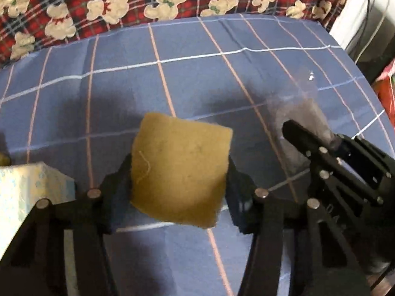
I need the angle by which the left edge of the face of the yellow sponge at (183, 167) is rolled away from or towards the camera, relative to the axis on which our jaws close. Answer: 1 degree towards
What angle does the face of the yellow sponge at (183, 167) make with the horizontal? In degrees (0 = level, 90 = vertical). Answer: 1 degree
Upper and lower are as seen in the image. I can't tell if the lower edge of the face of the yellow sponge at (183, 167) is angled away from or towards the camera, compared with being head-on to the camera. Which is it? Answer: towards
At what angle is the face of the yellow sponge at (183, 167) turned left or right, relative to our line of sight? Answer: 3 degrees right
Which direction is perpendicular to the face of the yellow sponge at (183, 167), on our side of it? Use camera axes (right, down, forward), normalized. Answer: (0.12, -0.36, -0.92)
